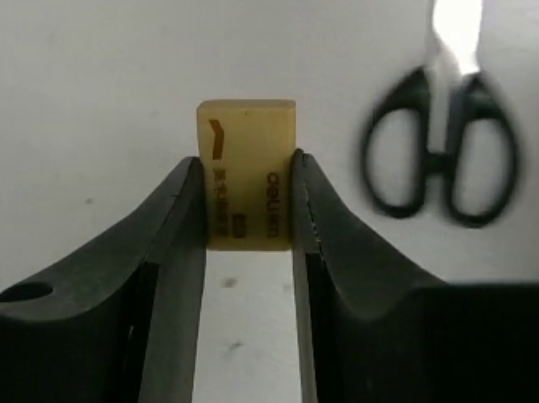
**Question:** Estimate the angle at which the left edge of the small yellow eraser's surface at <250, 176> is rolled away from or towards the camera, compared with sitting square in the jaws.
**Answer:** 3° towards the camera

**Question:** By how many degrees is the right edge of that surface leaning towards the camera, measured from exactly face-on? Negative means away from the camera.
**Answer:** 0

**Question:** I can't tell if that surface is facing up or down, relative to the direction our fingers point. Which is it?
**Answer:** up

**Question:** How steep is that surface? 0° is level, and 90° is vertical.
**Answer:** 11°

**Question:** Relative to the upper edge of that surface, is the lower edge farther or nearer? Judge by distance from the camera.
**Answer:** farther

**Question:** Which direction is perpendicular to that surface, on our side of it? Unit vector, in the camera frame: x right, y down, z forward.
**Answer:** (0.04, 0.29, -0.96)

